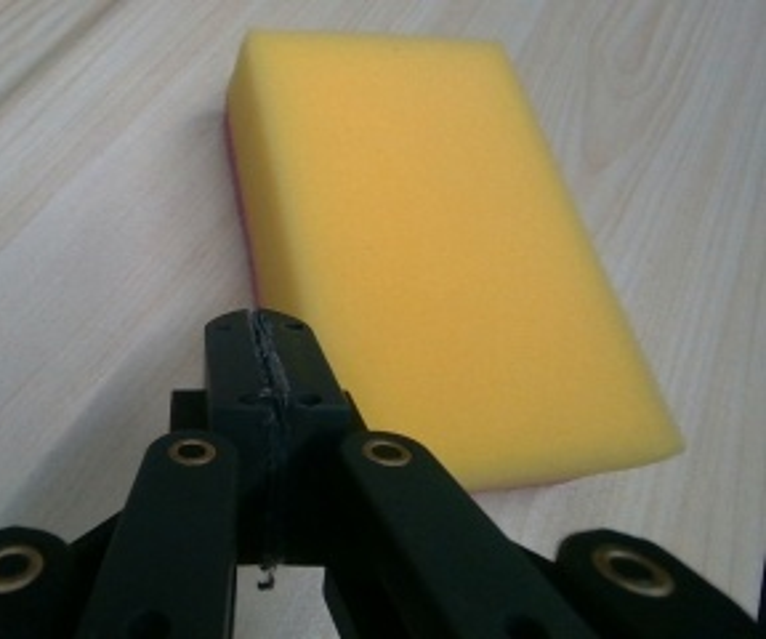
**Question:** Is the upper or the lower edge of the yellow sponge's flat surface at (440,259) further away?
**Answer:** upper

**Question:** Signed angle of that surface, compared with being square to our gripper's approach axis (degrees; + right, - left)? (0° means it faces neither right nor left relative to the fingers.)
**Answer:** 11

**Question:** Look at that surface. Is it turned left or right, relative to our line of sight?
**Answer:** right

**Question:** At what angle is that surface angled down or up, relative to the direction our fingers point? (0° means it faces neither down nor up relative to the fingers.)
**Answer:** 40 degrees up

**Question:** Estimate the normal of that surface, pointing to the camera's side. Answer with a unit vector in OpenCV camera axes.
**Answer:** [0.41, -0.38, -0.83]

